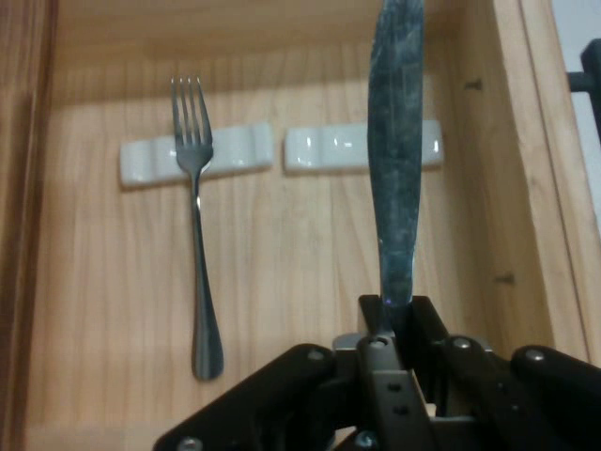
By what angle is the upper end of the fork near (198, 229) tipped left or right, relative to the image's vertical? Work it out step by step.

Ends: upper (188, 78); lower (208, 379)
Result: left by 4°

